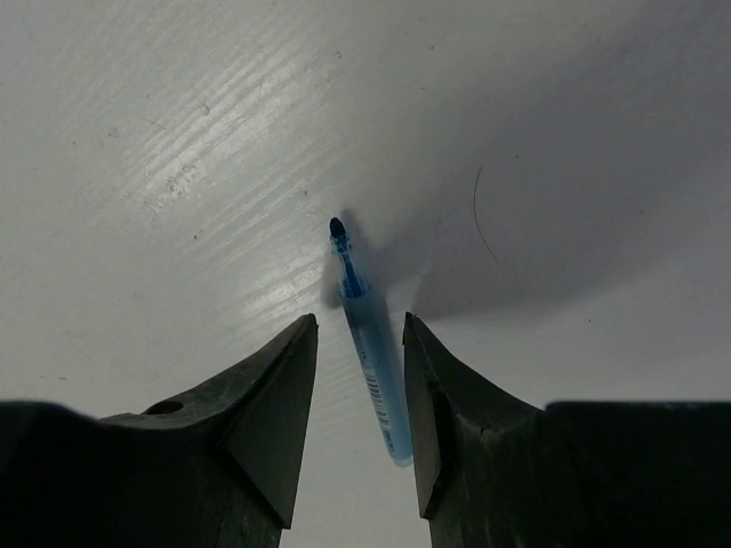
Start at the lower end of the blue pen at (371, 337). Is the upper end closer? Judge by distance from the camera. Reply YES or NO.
YES

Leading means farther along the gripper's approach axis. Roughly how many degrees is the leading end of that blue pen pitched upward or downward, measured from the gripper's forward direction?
up by 57 degrees

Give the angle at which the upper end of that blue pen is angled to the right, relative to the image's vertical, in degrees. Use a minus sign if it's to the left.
-16

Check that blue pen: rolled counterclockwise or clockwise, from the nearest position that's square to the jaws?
CCW

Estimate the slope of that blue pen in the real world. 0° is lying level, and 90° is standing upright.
9 degrees

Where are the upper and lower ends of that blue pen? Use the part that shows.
(336, 217) and (408, 465)

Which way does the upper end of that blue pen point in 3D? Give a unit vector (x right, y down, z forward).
[-0.26, -0.92, -0.27]

